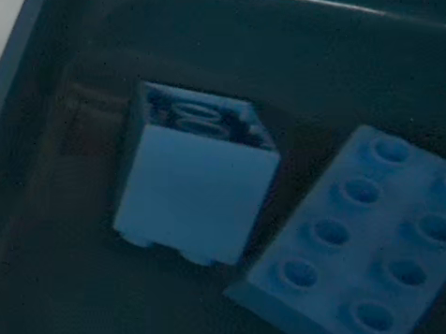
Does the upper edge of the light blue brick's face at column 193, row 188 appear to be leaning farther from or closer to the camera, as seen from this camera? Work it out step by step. Normal (right, down, forward): [0.09, 0.39, -0.92]
Result: closer
